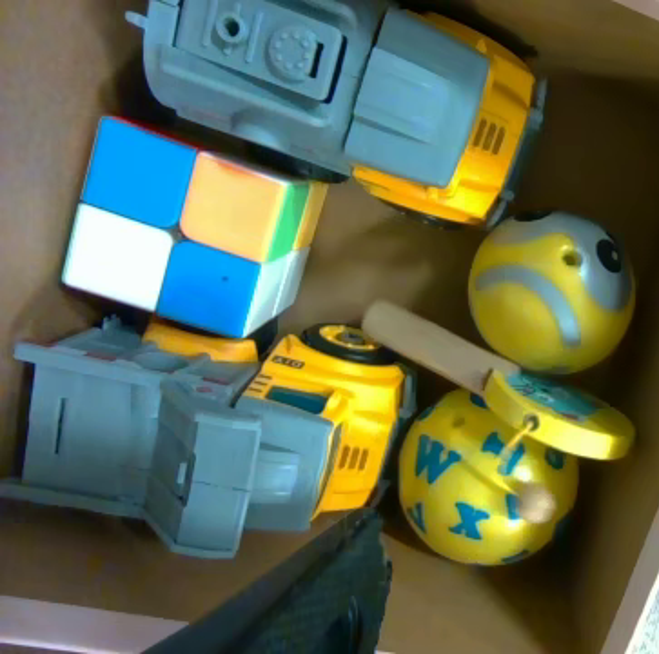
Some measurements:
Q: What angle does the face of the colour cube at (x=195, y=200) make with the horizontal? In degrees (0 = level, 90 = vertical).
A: 0°
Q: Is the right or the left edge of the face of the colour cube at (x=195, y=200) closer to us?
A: right
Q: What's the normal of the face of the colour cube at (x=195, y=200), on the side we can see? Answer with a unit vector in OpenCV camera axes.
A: [-0.22, 0.25, -0.94]
